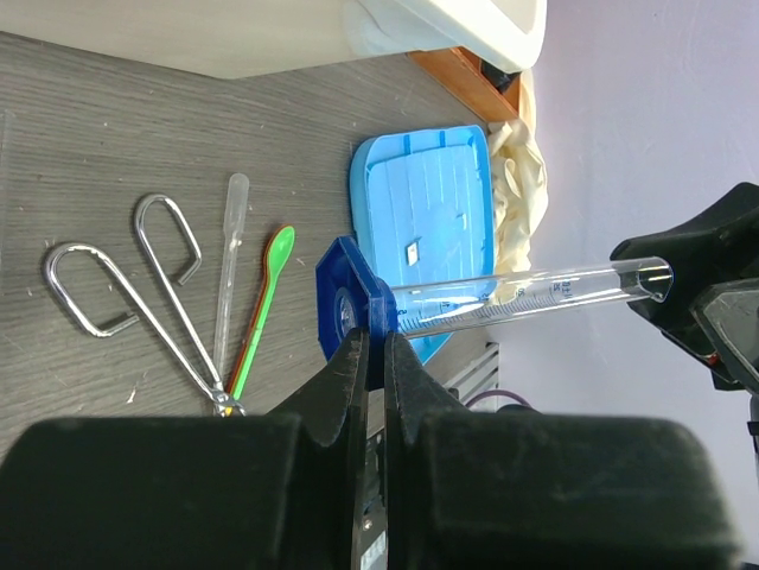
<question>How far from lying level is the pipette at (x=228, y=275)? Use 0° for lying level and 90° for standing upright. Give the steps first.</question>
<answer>Ends: upper (x=240, y=173); lower (x=216, y=377)
Axis, lower to upper (right, down, forward): x=0.11, y=-0.99, z=0.03
Up: x=0.85, y=0.03, z=-0.52
Result: 3°</answer>
